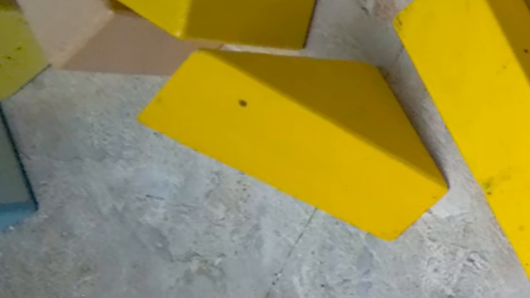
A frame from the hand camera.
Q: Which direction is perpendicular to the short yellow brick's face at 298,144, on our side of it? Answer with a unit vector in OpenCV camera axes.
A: [-0.31, 0.57, -0.76]
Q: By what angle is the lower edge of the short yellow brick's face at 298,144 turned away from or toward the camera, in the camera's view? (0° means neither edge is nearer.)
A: Away by 36°
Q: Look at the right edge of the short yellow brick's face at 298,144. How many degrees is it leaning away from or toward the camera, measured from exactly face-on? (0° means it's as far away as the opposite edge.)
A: Toward by 21°
